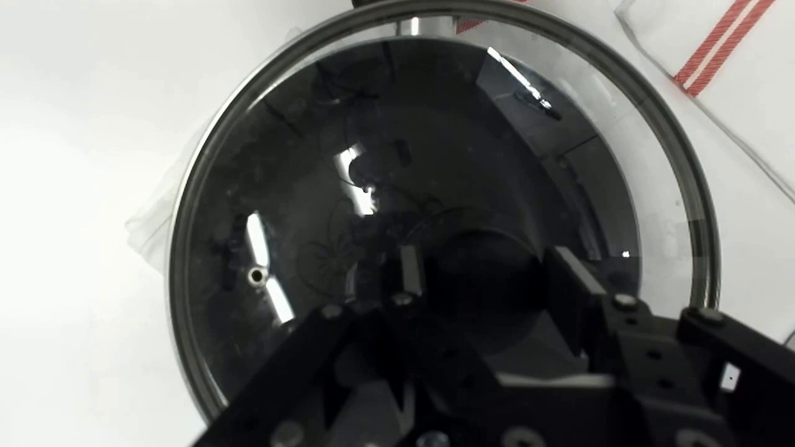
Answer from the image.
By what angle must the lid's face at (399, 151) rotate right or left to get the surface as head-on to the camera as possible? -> turn it 5° left
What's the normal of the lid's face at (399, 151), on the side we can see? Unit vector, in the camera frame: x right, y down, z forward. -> x=0.08, y=-0.02, z=-1.00
